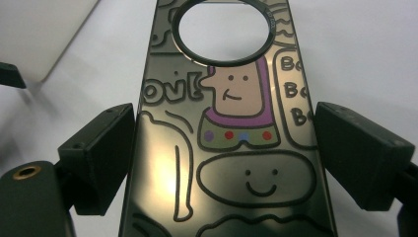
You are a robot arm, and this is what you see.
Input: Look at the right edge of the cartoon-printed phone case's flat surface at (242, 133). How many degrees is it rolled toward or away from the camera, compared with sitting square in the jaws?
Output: Toward by 2 degrees
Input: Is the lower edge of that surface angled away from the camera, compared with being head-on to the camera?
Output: No
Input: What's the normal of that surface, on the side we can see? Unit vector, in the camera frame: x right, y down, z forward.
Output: (-0.02, -0.38, -0.92)
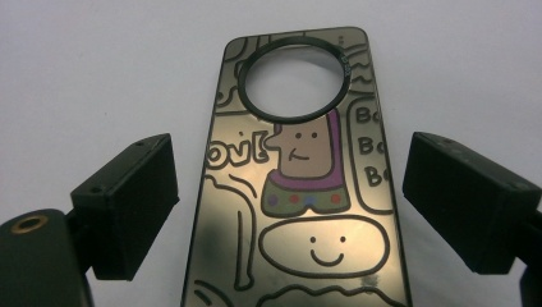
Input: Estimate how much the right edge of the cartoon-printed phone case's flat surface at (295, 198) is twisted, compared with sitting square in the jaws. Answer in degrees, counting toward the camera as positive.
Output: 8
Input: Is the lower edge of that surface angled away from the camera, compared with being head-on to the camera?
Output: No
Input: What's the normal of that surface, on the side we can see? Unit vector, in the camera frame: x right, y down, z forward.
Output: (-0.13, -0.46, -0.88)
